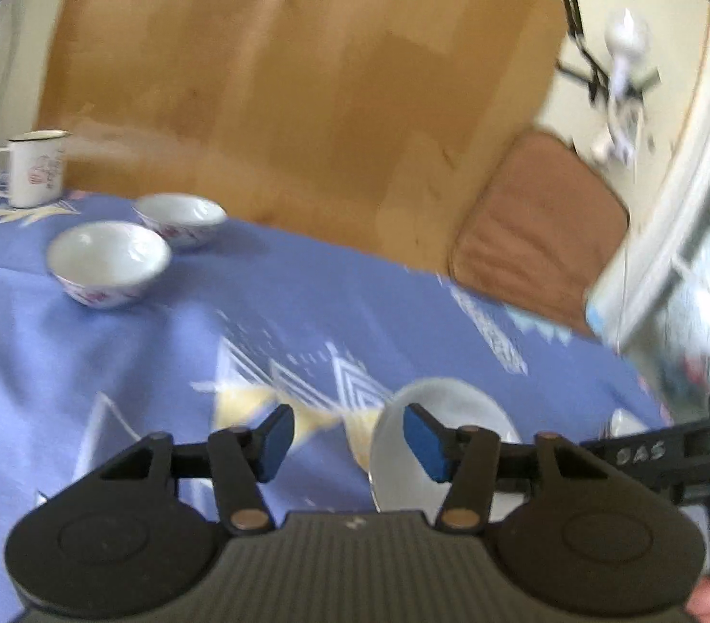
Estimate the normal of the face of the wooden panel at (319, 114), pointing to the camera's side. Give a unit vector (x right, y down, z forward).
(0.14, 0.56, -0.82)

